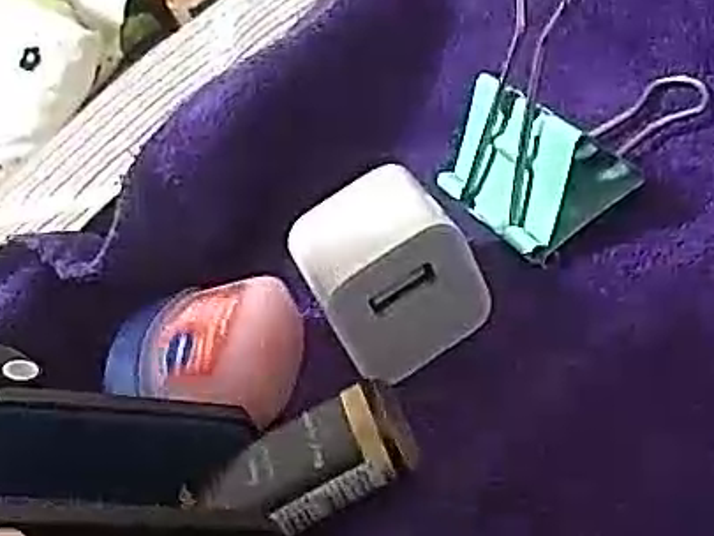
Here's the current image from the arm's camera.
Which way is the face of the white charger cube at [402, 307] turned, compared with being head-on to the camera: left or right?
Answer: right
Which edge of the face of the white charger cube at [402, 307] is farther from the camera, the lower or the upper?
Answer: lower
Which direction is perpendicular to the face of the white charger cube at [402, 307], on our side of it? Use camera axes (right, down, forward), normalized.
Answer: (0.28, 0.42, -0.86)
